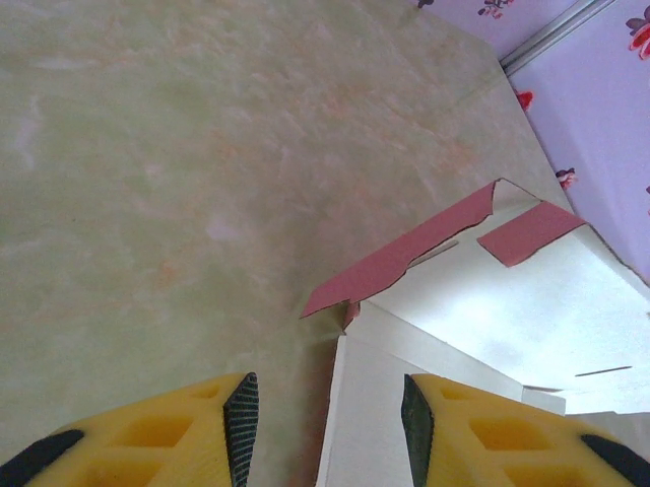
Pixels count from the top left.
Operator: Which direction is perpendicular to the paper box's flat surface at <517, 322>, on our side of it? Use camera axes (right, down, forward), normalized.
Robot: x=-0.20, y=0.80, z=-0.56
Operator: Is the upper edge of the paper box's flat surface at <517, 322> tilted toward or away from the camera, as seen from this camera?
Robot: Toward the camera
